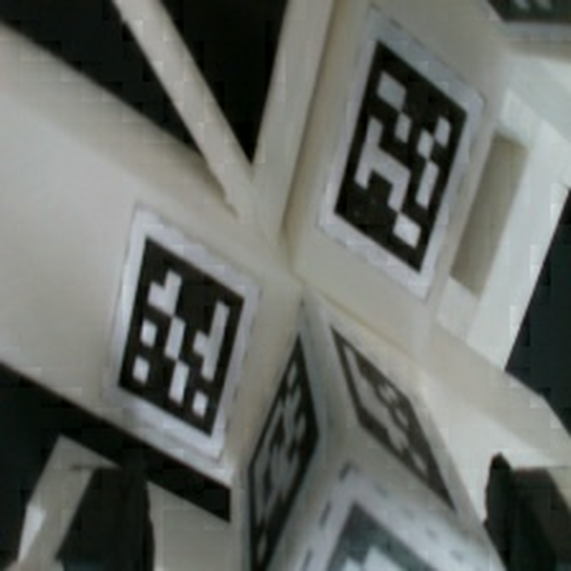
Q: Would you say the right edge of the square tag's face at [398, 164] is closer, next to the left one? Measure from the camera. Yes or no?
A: no
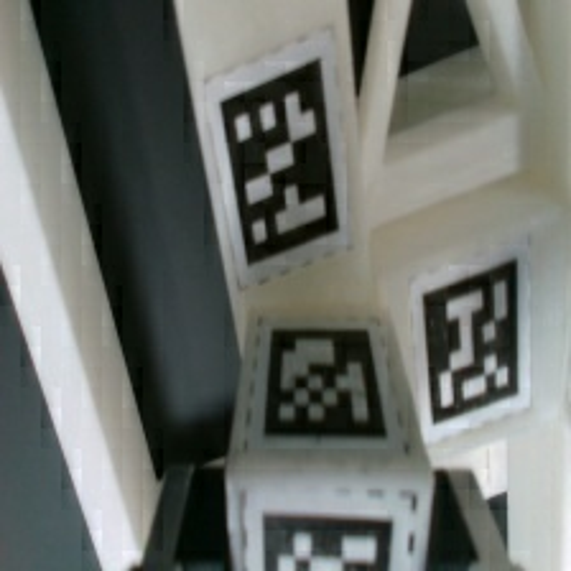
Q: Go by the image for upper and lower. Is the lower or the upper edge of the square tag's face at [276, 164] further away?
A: the lower edge
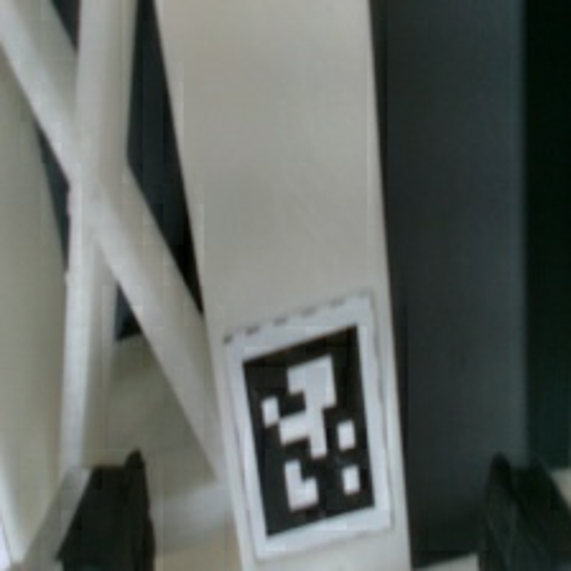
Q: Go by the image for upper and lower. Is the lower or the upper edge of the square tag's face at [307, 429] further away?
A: the lower edge
